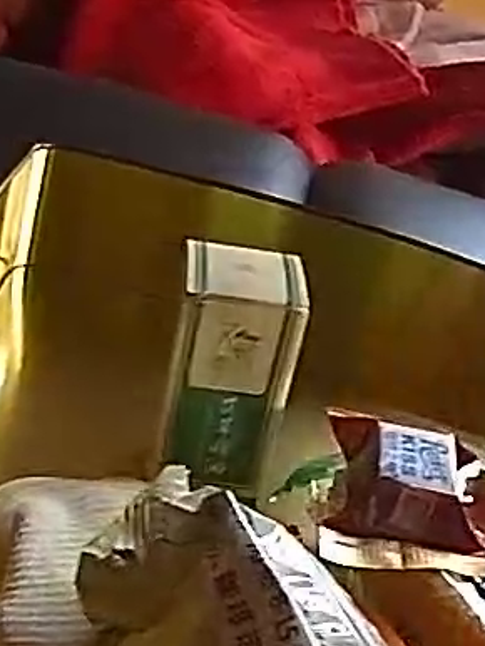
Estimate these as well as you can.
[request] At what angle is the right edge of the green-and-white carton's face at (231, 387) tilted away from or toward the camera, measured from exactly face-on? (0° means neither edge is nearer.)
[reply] 3° away from the camera
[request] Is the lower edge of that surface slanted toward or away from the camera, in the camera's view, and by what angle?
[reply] 35° away from the camera
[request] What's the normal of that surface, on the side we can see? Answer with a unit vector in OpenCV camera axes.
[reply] (0.05, 0.52, -0.85)
